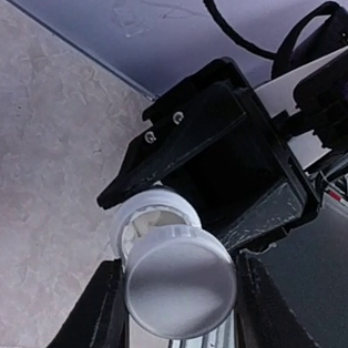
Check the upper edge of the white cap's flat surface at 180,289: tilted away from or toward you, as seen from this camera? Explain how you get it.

Normal (right, down, forward): (0.04, 0.13, -0.99)
Result: toward

